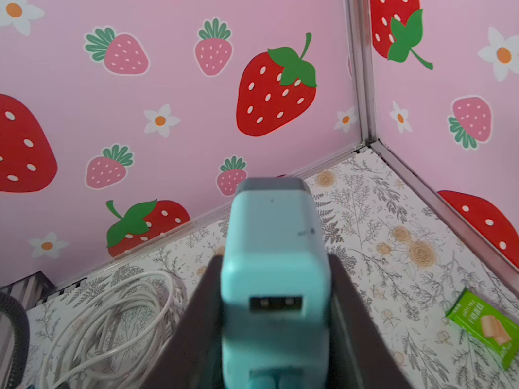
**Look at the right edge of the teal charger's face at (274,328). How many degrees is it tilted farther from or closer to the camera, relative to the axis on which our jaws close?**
0°

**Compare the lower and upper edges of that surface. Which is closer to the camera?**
Upper

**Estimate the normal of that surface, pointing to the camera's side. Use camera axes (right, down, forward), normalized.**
x=-0.03, y=0.44, z=-0.90

